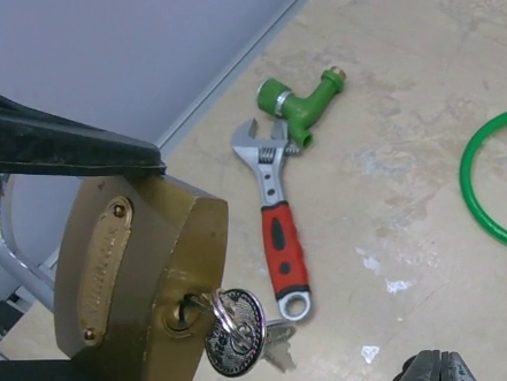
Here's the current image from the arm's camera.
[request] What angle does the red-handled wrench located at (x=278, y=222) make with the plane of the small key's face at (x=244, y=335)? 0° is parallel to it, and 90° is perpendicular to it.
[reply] 10°.
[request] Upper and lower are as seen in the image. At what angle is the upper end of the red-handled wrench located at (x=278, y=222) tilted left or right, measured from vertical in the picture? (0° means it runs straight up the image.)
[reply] Left by 11°.
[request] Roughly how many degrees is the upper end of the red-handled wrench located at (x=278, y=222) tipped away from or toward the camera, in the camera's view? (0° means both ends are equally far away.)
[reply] Away by 36°.
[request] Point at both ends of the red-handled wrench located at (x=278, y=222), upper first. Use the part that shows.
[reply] (x=257, y=118) and (x=298, y=320)
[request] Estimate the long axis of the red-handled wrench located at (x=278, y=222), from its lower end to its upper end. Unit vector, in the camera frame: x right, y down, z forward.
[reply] (-0.11, -0.77, 0.62)
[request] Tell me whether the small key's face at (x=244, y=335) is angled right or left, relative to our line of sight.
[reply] Left.
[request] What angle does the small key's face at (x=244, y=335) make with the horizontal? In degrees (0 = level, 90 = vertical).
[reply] 28°.
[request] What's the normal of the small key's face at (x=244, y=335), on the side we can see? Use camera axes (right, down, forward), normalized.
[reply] (-0.72, -0.22, -0.66)
